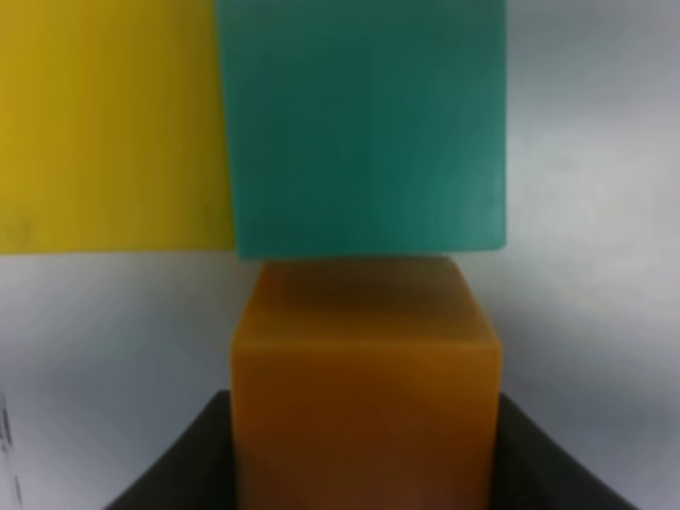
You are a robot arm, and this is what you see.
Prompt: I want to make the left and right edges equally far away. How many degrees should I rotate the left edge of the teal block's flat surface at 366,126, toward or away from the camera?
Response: Turn it toward the camera by 4 degrees

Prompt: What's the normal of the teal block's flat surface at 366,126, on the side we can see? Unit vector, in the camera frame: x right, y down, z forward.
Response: (-0.11, 0.19, -0.98)

